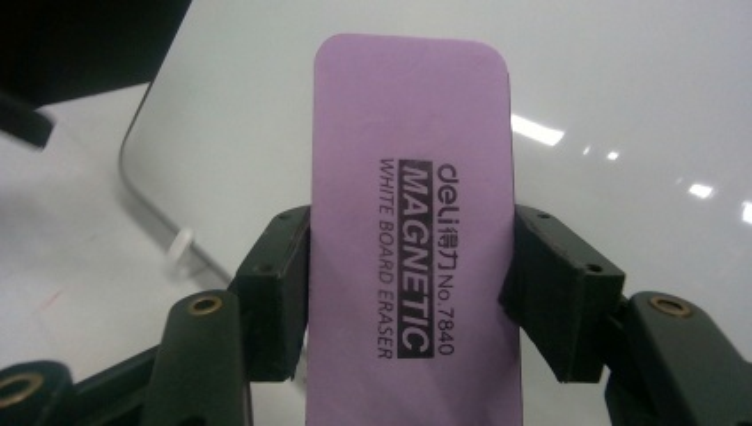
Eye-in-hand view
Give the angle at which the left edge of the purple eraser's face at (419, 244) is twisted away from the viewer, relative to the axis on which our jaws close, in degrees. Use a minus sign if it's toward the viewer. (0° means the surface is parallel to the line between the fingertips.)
-3
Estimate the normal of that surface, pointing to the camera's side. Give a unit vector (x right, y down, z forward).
(0.06, -0.10, -0.99)
